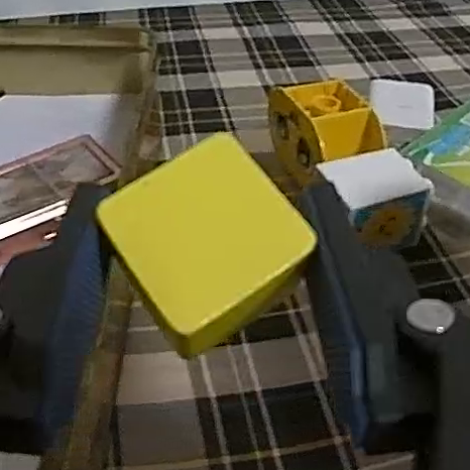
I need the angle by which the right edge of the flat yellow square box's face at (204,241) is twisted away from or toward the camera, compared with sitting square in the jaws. Toward by 6 degrees.
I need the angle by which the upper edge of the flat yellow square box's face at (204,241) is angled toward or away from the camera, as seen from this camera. Away by 24 degrees.
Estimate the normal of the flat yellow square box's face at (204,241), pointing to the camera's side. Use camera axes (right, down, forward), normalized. (-0.05, -0.41, -0.91)
